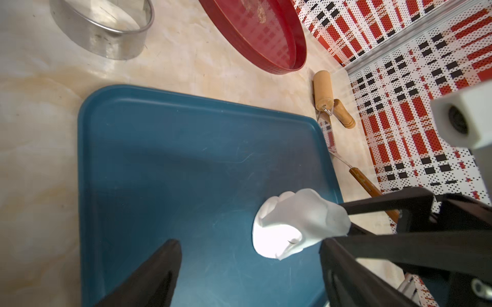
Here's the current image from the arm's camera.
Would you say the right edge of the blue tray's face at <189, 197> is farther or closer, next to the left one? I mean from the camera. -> farther
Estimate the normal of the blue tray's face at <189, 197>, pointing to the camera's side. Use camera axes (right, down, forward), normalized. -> [0.62, -0.29, -0.73]
